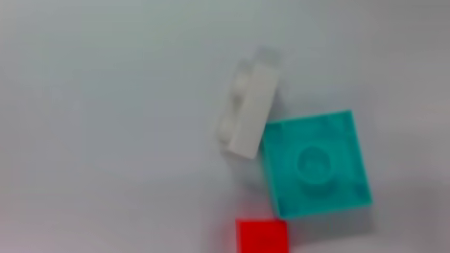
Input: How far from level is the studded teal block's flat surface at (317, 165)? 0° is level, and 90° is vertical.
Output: 1 degree
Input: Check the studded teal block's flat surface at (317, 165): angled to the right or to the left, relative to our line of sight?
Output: Right
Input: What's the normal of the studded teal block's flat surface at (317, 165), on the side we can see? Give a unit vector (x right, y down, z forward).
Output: [0.12, -0.06, -0.99]
